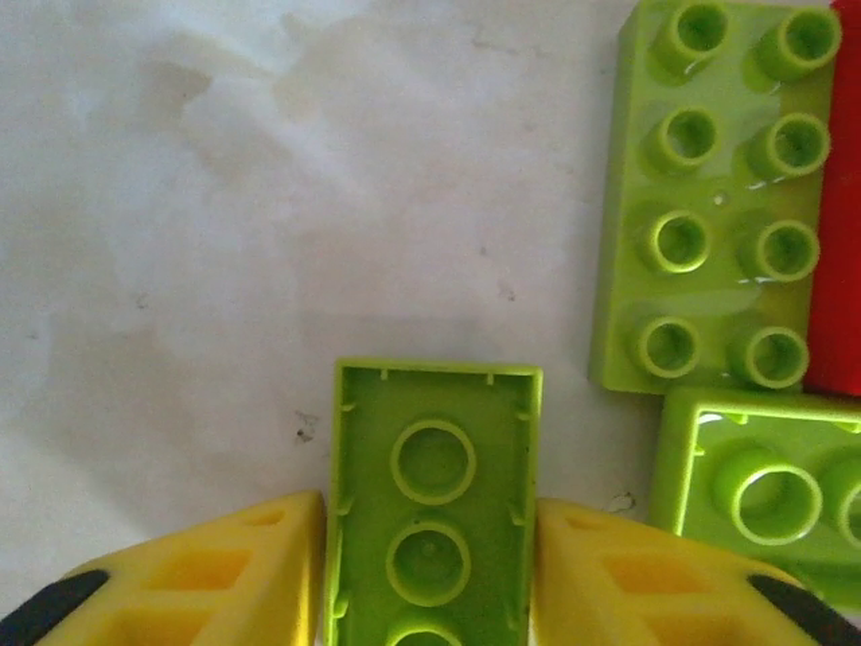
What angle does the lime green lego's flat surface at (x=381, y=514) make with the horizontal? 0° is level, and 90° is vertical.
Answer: 2 degrees.
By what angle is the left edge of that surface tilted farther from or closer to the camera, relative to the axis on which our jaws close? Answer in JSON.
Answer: {"direction": "farther", "degrees": 2}
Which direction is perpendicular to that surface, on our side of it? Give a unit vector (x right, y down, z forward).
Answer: [-0.03, 0.03, -1.00]
